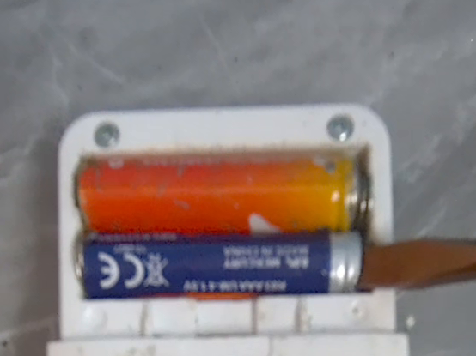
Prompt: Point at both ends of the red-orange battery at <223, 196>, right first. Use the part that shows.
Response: <366, 197> and <77, 195>

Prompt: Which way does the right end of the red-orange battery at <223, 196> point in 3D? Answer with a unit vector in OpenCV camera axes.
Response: (1.00, 0.00, -0.03)

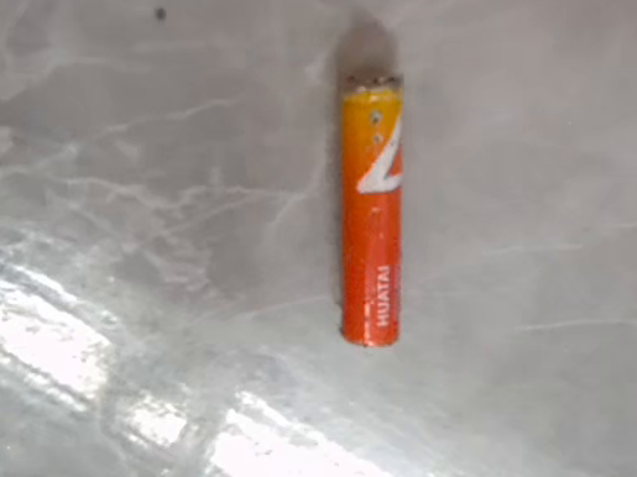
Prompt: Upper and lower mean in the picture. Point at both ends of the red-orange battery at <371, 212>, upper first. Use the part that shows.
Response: <370, 76> and <371, 345>

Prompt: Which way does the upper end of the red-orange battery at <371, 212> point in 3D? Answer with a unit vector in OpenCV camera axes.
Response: (-0.02, -0.94, -0.35)

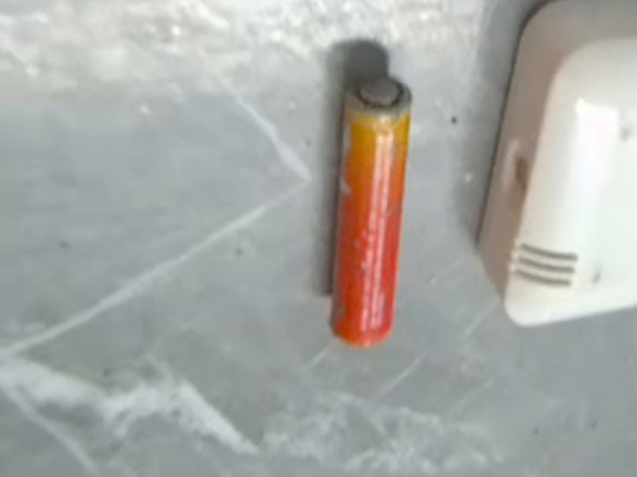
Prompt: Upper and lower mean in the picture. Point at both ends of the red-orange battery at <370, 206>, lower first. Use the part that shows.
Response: <361, 346> and <379, 76>

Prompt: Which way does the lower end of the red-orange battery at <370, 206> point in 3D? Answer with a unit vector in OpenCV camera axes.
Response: (-0.03, 0.77, 0.64)

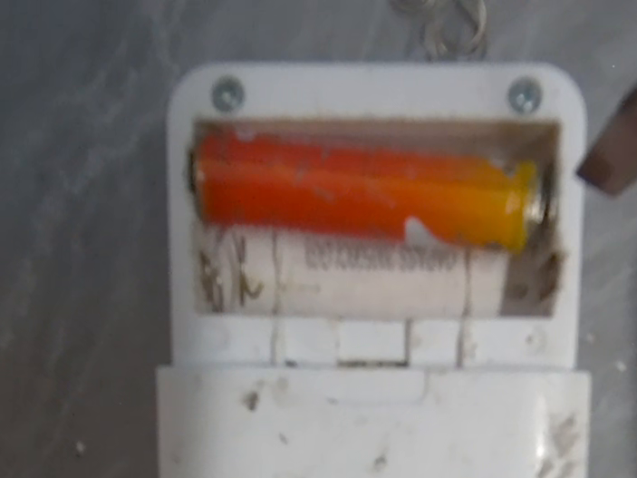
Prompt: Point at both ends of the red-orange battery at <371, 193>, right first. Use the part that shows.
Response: <547, 215> and <190, 172>

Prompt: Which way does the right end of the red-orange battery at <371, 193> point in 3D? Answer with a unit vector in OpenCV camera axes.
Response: (0.98, 0.09, -0.15)

